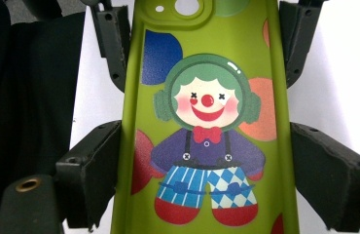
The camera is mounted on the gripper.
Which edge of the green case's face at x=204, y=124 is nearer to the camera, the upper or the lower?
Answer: lower
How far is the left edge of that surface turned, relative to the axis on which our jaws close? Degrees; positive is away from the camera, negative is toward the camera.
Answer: 0
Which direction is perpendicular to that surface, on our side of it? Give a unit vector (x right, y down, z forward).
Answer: (-0.01, -0.27, -0.96)
